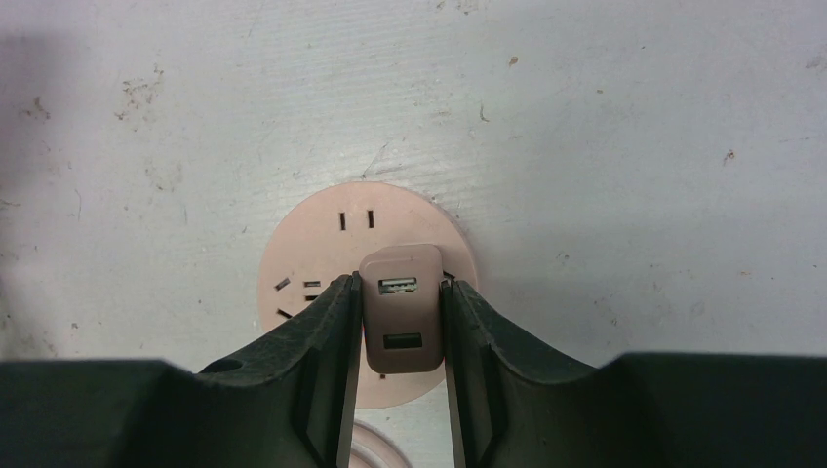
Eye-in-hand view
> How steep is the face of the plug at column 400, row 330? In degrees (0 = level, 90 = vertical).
9°.
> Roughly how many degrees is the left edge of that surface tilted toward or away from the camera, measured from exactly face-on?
3° away from the camera.
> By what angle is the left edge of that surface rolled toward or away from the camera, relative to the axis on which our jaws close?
2° away from the camera.
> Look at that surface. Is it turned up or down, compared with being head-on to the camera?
Down.
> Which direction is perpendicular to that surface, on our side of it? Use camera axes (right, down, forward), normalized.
x=-0.02, y=0.11, z=-0.99
